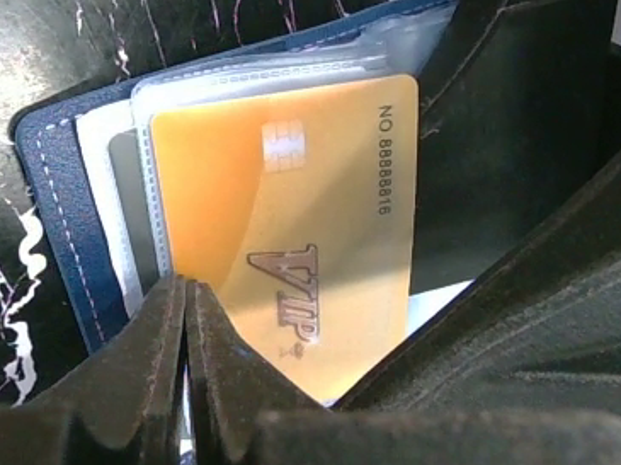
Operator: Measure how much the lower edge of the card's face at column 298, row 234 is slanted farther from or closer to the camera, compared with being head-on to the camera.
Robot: 32 degrees farther
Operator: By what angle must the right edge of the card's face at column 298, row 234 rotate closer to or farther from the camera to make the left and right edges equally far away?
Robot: Turn it 16 degrees closer to the camera
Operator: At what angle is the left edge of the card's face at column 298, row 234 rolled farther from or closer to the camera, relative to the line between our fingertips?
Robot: 5 degrees closer
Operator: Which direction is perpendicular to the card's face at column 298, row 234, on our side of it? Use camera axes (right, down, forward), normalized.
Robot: x=0.24, y=0.52, z=-0.82
